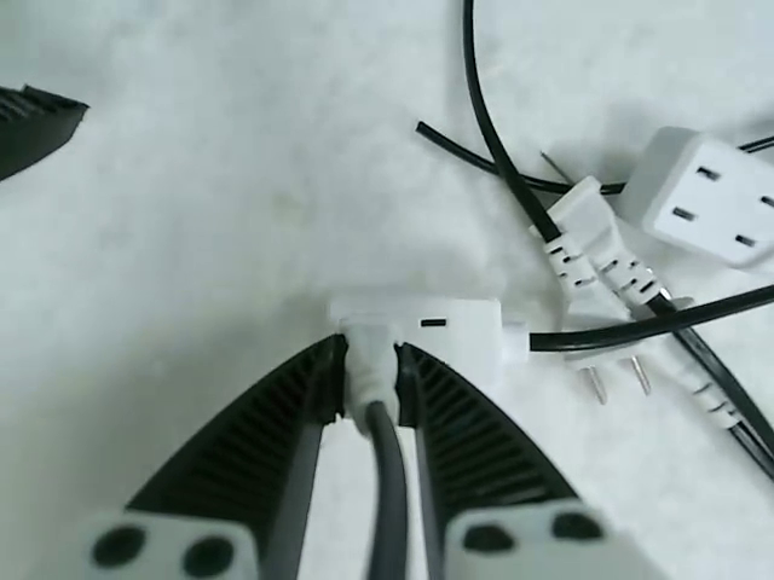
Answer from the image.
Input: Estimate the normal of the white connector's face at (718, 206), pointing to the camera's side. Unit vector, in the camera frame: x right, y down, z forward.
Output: [0.09, 0.29, -0.95]
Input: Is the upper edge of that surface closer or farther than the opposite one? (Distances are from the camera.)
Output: closer
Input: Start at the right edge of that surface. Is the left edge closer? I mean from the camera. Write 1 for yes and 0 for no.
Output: 1
